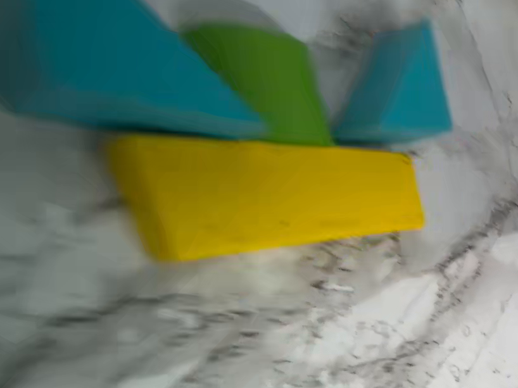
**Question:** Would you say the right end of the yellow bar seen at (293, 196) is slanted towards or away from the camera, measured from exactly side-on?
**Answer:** Away from the camera

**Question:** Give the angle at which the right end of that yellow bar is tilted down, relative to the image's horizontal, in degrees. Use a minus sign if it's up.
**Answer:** -3

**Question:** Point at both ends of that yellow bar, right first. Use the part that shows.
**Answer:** (420, 189) and (122, 205)

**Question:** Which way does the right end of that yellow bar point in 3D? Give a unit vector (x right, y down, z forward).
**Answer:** x=0.86, y=-0.13, z=0.49

